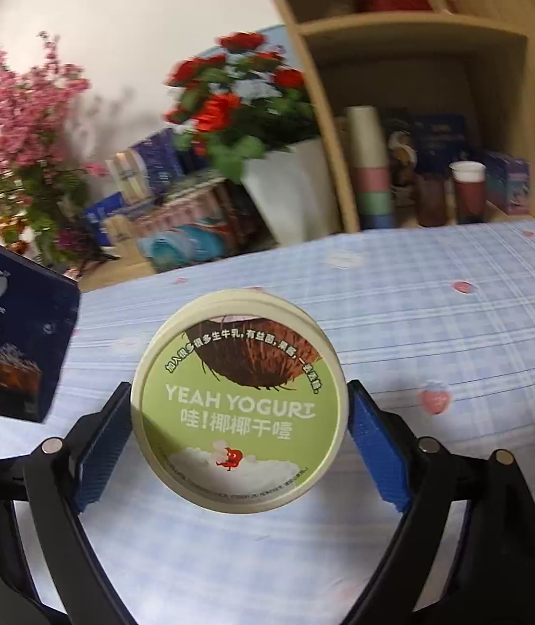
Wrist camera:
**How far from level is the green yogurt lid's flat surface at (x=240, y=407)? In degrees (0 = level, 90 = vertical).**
57°

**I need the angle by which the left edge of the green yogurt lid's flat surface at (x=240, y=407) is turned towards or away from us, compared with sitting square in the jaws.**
away by 2°

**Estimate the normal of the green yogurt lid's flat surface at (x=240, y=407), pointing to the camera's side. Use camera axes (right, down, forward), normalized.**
(0.05, -0.04, -1.00)

